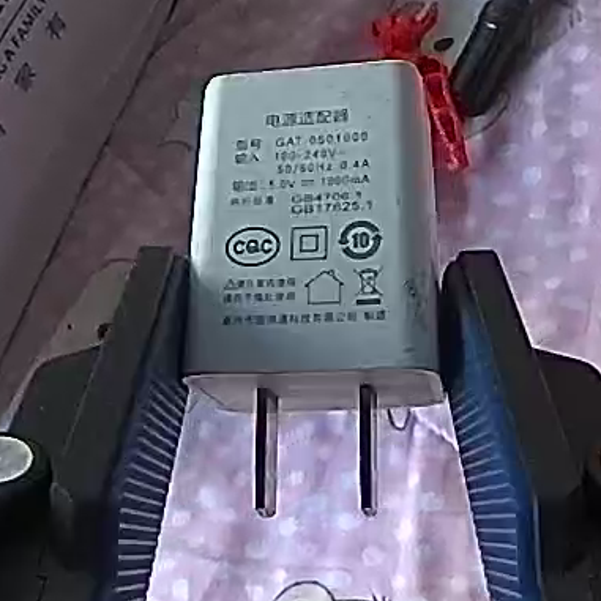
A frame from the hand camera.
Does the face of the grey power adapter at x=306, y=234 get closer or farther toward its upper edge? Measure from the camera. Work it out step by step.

Normal (right, down, forward): [-0.20, -0.34, -0.92]
Result: farther

